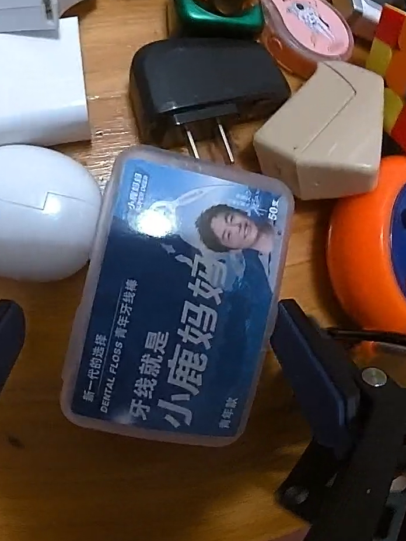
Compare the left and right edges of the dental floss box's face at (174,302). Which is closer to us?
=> the left edge
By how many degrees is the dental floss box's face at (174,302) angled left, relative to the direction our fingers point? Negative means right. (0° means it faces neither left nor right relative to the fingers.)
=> -4
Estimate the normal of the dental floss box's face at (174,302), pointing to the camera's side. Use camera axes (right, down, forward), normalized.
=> [0.23, 0.03, -0.97]
